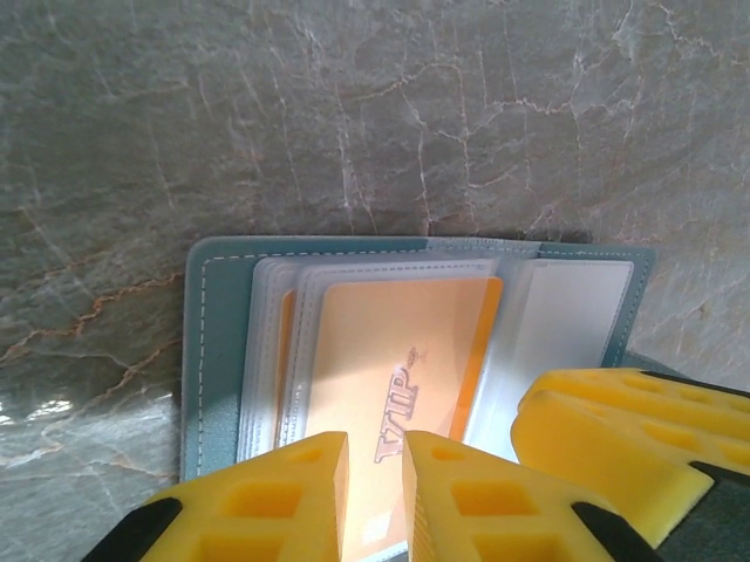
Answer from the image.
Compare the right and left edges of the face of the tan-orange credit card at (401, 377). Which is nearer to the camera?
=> left
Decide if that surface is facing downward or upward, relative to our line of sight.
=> down
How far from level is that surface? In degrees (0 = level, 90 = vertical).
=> 3 deg
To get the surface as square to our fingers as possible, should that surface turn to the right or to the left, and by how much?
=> turn it 31 deg left
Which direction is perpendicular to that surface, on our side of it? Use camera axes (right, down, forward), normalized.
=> x=0.51, y=0.31, z=-0.80
